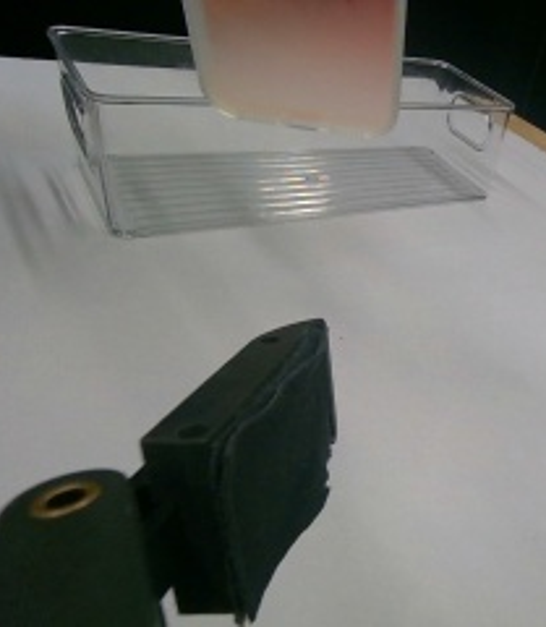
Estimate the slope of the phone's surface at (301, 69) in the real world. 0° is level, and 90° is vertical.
89 degrees

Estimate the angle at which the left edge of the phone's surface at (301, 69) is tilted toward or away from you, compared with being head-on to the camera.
18 degrees away from me

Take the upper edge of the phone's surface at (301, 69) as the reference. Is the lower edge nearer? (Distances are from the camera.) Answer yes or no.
no

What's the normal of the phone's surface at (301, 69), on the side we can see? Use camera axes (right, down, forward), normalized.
x=-0.32, y=0.56, z=-0.76

